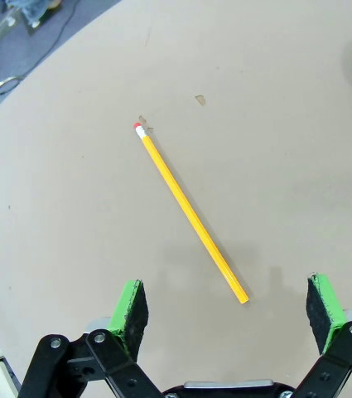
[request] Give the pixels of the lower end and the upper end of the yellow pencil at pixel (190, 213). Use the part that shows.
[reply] (245, 302) and (136, 123)
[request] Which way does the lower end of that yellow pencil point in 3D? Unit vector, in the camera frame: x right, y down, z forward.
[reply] [0.50, 0.83, -0.25]
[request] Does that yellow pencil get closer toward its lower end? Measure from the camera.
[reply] yes
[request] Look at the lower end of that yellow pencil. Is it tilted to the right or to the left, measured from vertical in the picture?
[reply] to the right
